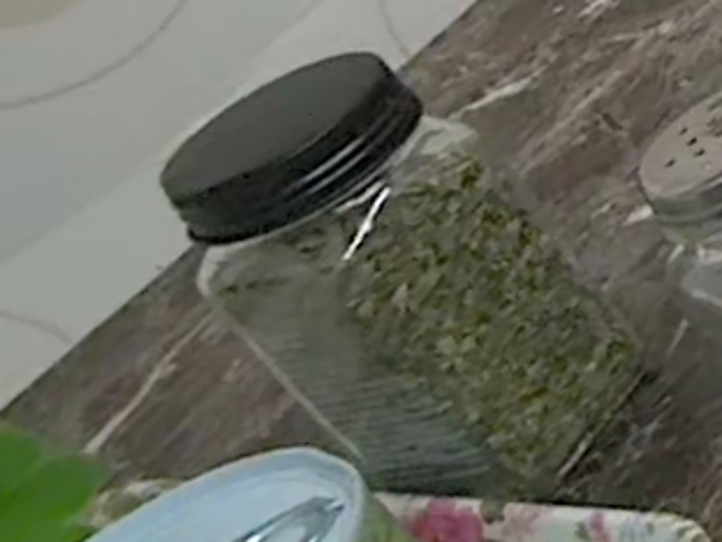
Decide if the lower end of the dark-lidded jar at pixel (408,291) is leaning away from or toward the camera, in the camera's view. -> Away from the camera
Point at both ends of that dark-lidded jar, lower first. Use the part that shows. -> (567,473) and (240,99)
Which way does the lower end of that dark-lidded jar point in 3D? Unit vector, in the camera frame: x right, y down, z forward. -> [0.56, 0.73, 0.39]
